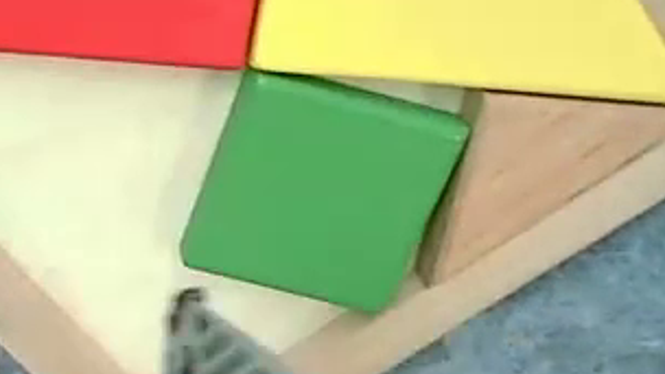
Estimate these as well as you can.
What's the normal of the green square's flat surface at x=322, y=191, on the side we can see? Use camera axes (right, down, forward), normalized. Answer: x=0.21, y=0.41, z=-0.89
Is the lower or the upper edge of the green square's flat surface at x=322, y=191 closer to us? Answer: Upper
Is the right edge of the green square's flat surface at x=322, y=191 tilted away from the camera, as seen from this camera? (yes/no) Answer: Yes
